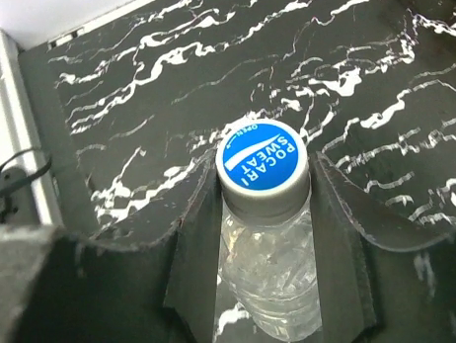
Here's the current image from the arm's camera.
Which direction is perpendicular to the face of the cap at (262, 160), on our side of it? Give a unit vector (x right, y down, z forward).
x=-0.23, y=-0.40, z=-0.89
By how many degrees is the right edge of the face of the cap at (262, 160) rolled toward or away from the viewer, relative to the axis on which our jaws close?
Toward the viewer by 7 degrees.
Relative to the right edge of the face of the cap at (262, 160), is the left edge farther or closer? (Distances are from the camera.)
Farther.
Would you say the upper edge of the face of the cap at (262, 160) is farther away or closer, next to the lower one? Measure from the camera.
Farther away.
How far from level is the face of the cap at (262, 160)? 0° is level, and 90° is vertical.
6 degrees.
